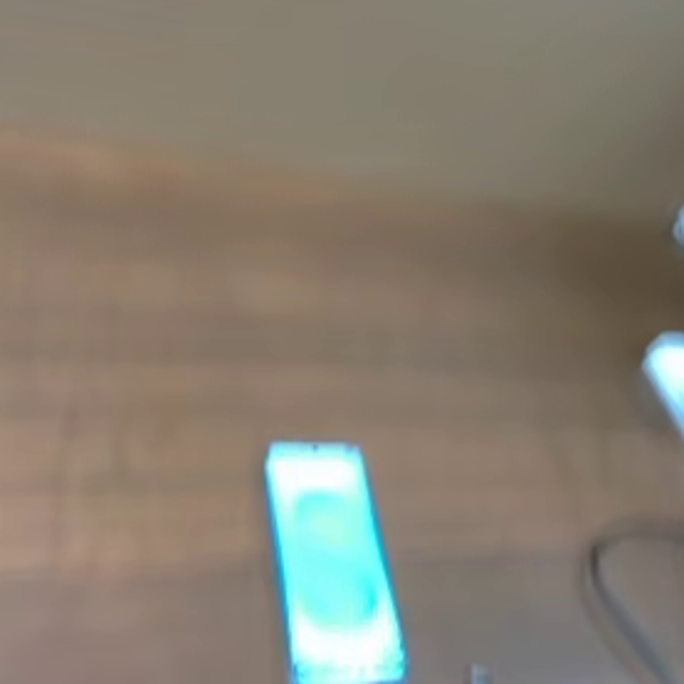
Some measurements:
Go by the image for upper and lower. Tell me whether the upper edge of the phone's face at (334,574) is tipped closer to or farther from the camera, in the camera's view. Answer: farther
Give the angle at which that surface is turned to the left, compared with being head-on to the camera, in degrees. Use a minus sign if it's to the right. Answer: -22
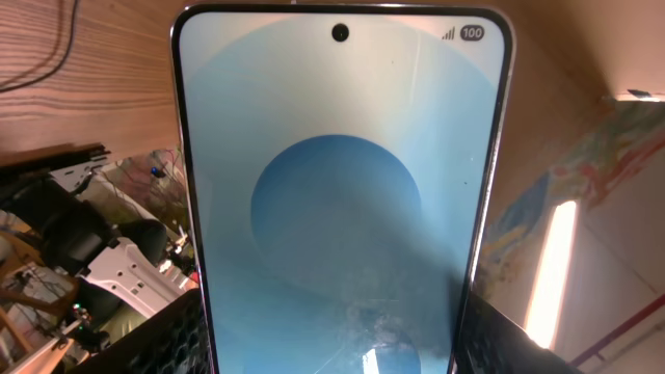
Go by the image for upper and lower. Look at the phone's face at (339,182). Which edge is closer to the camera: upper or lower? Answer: upper
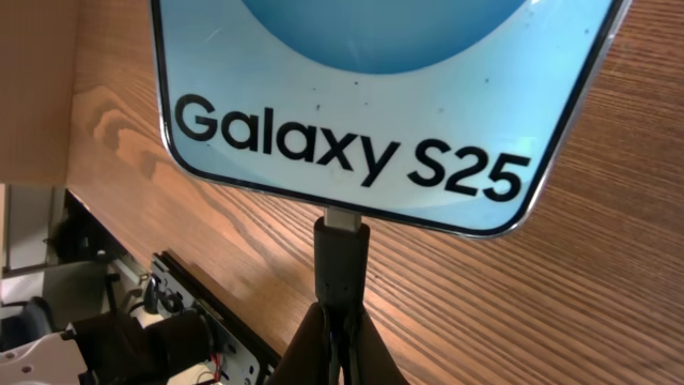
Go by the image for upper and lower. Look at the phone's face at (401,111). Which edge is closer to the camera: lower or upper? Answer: upper
